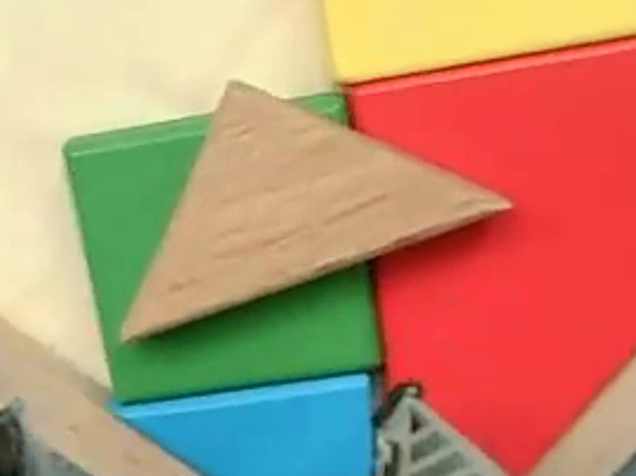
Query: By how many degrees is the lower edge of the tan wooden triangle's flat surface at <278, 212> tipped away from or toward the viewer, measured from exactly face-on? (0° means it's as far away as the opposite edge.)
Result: 11 degrees away.
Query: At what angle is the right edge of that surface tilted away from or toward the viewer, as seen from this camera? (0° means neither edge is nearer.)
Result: 2 degrees away.
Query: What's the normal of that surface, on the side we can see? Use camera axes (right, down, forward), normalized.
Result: (0.07, 0.21, -0.97)
